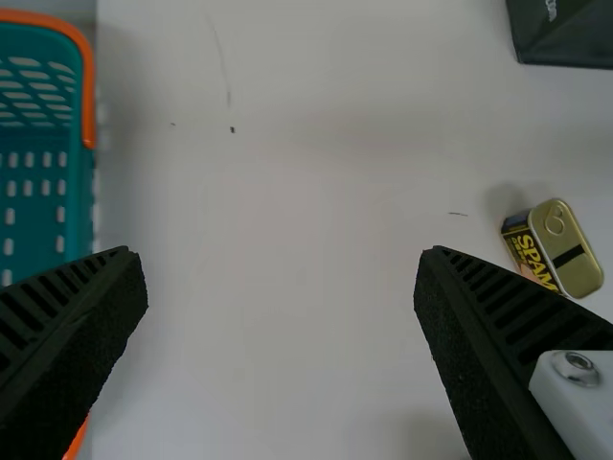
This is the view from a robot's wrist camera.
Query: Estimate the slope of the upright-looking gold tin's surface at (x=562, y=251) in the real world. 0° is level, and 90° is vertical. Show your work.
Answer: Normal (right, down, forward): [0.13, -0.15, -0.98]
Up: [0.18, -0.17, -0.97]
Result: 3°.
